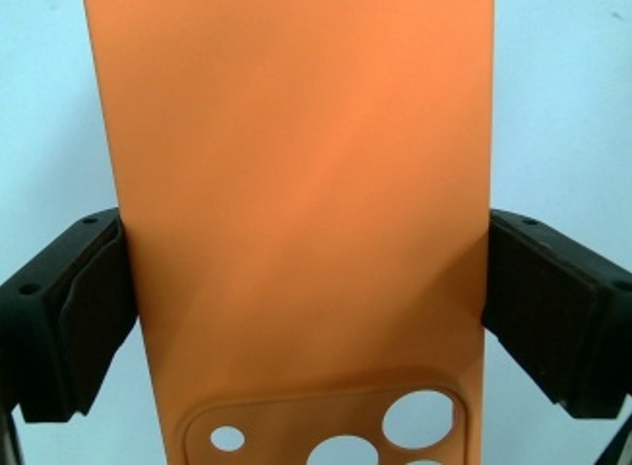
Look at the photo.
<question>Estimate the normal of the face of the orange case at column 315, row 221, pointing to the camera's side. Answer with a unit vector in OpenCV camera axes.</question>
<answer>[0.11, 0.23, -0.97]</answer>
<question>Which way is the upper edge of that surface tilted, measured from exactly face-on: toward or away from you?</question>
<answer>toward</answer>
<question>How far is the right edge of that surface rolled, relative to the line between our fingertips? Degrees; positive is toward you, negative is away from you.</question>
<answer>-1</answer>
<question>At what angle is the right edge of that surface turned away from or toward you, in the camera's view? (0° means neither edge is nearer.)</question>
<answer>6 deg away</answer>
